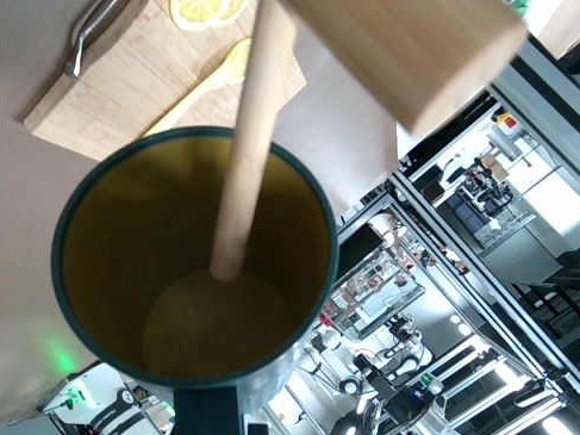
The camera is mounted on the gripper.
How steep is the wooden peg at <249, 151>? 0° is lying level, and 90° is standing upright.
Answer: 9 degrees.
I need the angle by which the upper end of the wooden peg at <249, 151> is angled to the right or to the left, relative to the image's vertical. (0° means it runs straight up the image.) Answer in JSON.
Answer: {"direction": "right", "degrees": 12}
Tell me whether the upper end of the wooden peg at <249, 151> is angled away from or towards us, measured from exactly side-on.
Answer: Towards.
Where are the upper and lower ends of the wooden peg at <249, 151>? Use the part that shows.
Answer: <281, 1> and <222, 280>
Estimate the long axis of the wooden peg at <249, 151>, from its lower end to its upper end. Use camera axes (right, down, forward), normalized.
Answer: (0.23, -0.64, -0.73)
